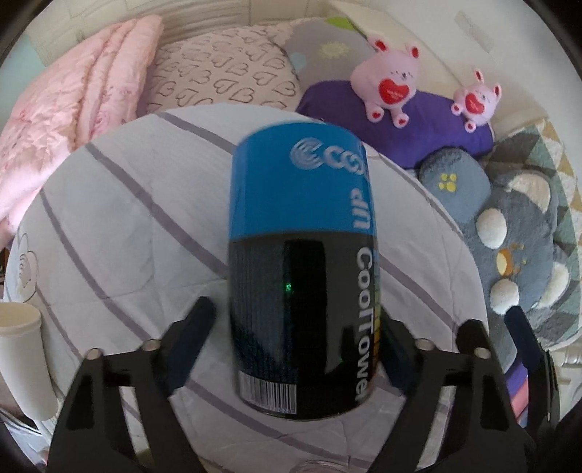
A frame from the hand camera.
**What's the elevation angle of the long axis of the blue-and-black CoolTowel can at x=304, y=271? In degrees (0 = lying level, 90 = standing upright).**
3°.

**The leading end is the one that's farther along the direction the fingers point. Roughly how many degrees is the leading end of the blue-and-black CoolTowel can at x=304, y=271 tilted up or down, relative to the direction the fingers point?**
66° up.

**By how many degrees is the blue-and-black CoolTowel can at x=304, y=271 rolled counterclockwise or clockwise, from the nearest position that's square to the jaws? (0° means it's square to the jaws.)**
2° clockwise.

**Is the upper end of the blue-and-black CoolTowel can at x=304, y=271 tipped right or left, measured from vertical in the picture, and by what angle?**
2° right.

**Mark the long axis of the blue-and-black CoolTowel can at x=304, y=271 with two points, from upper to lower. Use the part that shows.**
x=307, y=122 and x=296, y=419

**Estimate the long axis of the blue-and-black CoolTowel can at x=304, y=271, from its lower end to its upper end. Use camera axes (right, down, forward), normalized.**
(0.04, -0.99, 0.16)

